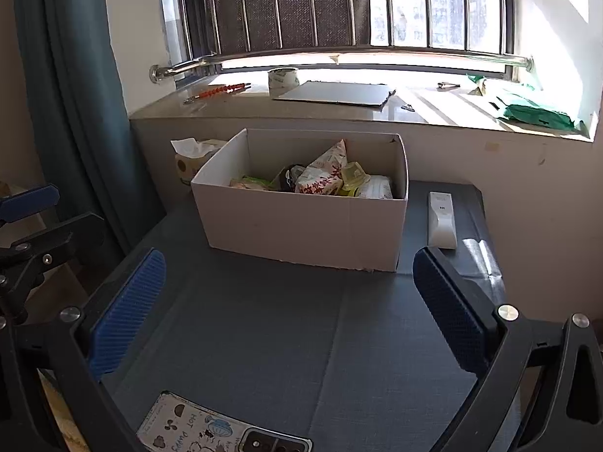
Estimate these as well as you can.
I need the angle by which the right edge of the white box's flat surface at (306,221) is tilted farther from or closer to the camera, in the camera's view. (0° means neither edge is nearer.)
Closer by 17°
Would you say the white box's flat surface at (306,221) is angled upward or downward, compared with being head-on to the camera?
Down
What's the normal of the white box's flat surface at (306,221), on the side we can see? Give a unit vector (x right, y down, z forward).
[-0.25, 0.62, -0.74]
